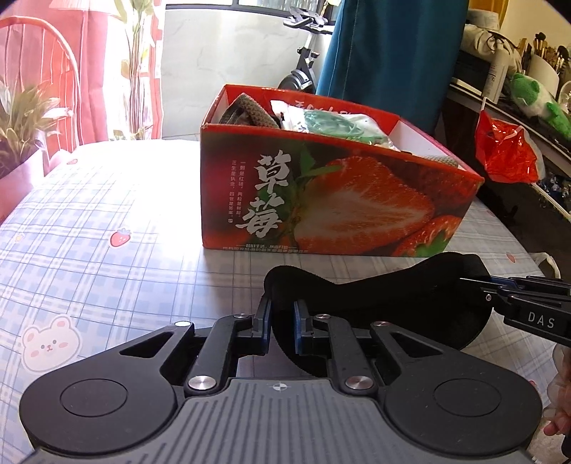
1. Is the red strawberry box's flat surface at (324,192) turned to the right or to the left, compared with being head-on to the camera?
right
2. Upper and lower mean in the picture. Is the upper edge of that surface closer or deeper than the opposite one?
closer
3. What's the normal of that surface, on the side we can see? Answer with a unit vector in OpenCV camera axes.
x=0.11, y=0.64, z=-0.76
